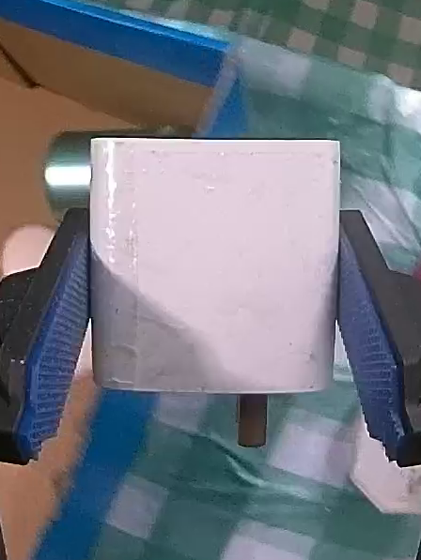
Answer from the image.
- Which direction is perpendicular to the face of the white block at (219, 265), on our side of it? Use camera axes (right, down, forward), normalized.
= (0.00, 0.20, -0.98)
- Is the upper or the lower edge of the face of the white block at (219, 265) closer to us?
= upper
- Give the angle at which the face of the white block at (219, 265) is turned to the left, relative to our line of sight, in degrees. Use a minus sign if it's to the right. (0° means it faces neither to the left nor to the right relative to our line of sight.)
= -1
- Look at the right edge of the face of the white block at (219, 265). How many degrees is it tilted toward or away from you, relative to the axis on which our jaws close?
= 0°
